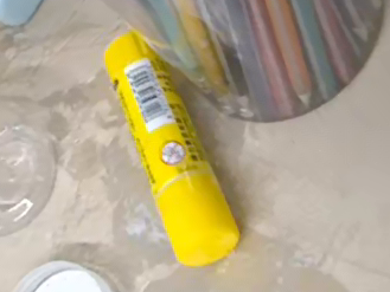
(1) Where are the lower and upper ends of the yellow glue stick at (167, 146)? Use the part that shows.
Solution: (215, 261) and (121, 35)
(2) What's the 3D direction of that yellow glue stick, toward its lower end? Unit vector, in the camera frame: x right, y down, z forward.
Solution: (0.37, 0.81, -0.45)
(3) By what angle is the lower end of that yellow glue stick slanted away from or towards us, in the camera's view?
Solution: towards by 28 degrees
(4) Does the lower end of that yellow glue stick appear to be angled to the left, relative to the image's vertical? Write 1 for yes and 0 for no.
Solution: 0
